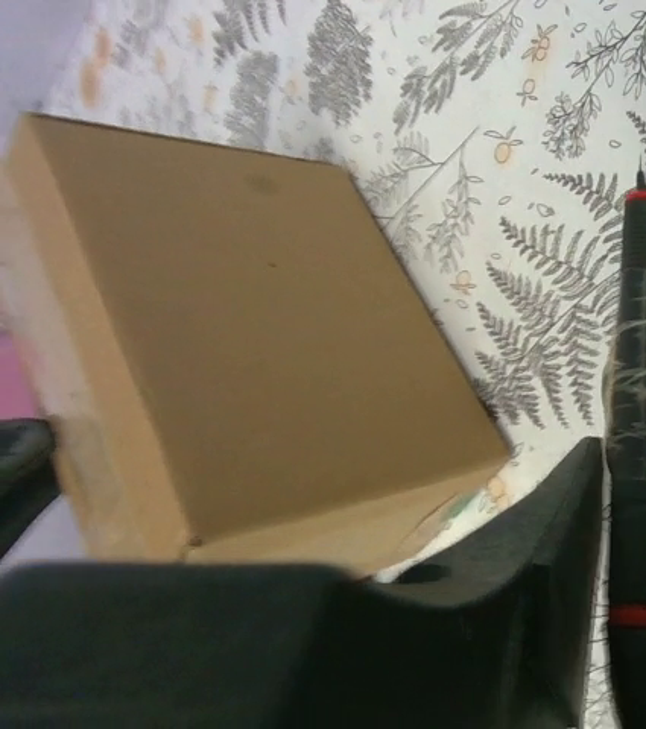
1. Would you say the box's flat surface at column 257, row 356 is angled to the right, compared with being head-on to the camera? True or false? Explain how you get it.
Normal (right, down, forward): [0.34, -0.62, -0.71]
Result: True
